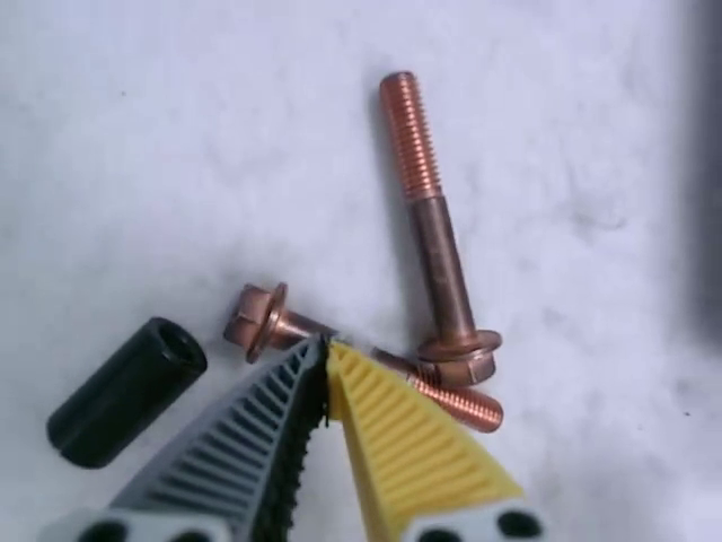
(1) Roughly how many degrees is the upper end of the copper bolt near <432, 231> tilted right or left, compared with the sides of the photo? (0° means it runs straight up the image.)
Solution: left by 14 deg
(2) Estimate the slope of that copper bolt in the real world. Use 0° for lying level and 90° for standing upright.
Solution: 5 deg
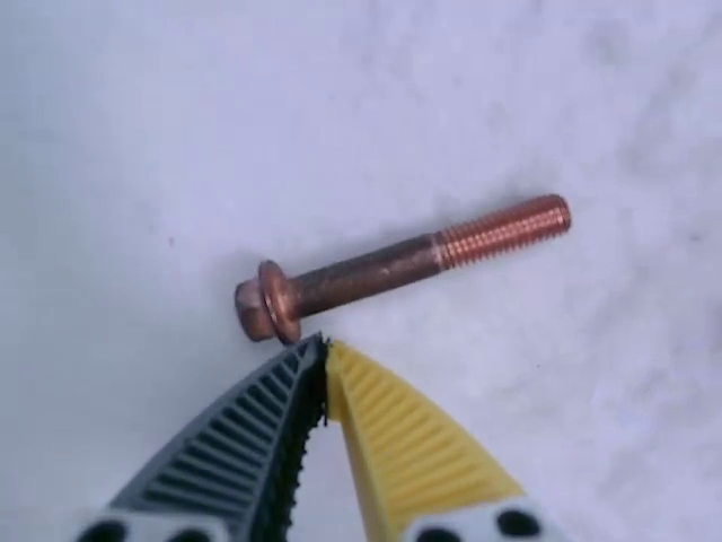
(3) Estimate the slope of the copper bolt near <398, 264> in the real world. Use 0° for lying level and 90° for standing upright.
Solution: 3 deg
